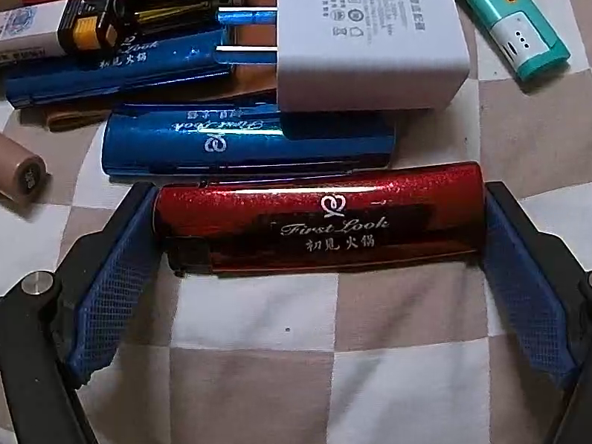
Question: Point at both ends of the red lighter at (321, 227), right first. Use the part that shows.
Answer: (486, 205) and (156, 236)

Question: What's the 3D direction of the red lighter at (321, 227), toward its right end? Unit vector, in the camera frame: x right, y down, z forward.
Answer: x=0.99, y=-0.09, z=-0.09

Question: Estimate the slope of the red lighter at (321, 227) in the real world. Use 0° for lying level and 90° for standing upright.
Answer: 0°.

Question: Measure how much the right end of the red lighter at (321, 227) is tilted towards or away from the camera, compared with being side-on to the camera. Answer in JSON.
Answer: {"direction": "towards", "degrees": 2}

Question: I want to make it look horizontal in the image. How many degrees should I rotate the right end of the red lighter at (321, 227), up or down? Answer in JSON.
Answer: {"turn": "down", "degrees": 5}

